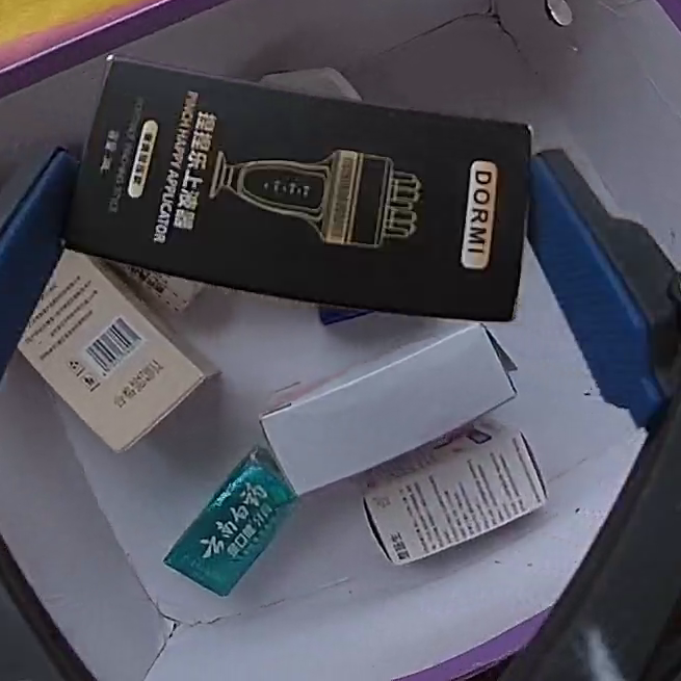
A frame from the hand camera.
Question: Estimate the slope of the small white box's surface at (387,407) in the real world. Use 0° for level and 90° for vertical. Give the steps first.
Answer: Normal (right, down, forward): (0.05, 0.03, -1.00)
Up: (0.03, 0.00, -1.00)
Result: 2 degrees

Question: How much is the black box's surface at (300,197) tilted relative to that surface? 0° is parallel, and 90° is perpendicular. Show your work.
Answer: Normal (right, down, forward): (0.08, 0.06, -0.99)
Other normal: (0.05, 0.03, -1.00)
Result: 2 degrees

